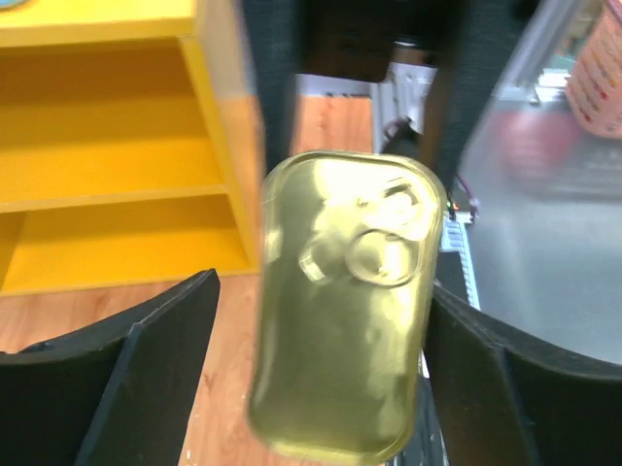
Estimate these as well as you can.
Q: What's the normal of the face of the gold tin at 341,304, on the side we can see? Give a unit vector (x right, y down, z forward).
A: [-0.09, 0.00, -1.00]
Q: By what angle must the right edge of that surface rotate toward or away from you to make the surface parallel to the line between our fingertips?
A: Turn it 4 degrees away from me.
